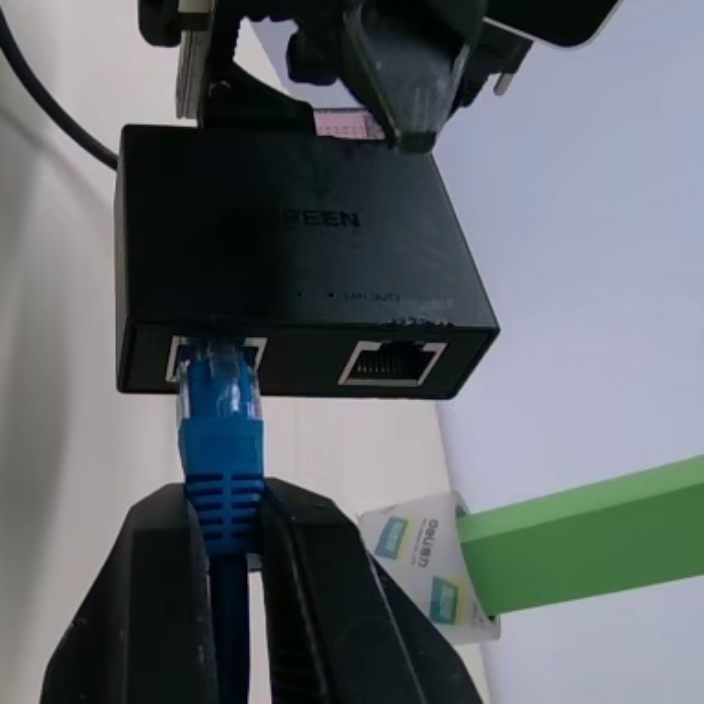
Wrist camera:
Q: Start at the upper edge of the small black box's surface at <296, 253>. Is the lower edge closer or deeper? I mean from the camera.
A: closer
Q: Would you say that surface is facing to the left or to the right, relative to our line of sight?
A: right
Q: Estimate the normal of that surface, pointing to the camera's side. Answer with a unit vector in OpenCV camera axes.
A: [0.30, -0.63, -0.72]
